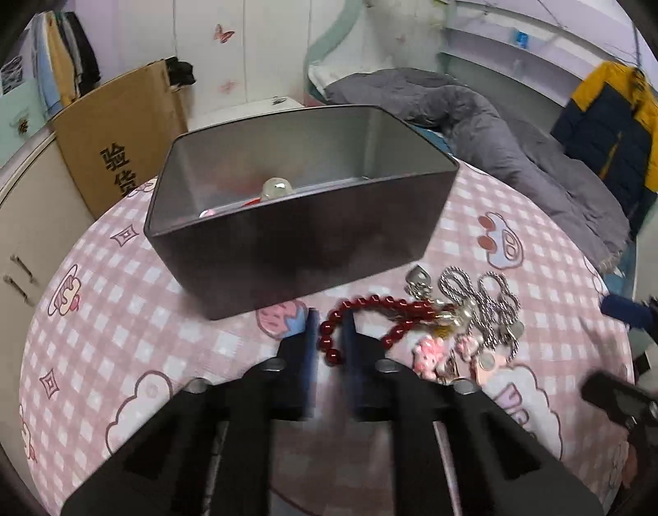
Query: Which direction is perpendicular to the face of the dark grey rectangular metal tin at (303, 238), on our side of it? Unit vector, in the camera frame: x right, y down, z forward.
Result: x=0.35, y=0.74, z=-0.57
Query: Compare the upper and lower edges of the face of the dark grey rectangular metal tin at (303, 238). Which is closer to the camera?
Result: Upper
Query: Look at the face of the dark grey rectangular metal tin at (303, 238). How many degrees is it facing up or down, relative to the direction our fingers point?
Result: 36 deg down
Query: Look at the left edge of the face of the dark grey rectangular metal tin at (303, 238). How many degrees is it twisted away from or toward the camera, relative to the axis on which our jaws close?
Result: 20 deg toward
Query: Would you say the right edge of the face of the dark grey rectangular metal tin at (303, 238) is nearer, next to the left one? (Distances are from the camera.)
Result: No
